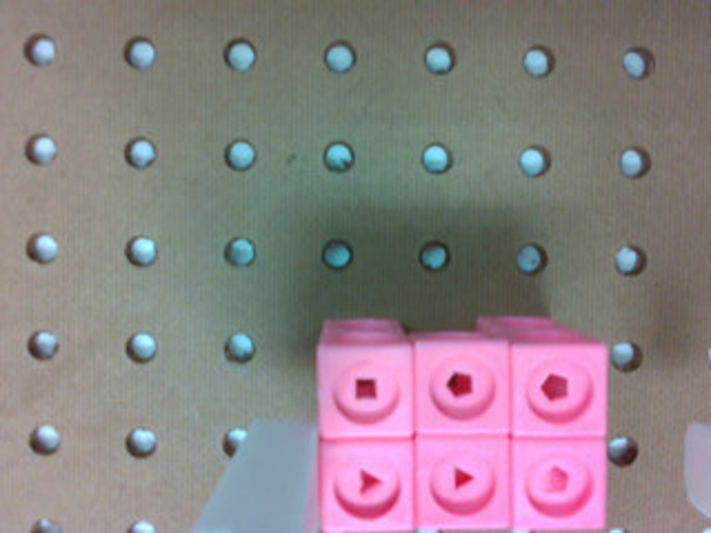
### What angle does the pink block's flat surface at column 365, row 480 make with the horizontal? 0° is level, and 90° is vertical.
6 deg

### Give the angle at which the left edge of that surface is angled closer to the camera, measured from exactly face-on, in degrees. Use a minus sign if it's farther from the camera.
0

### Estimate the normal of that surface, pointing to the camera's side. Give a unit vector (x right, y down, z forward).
[-0.01, -0.03, -1.00]

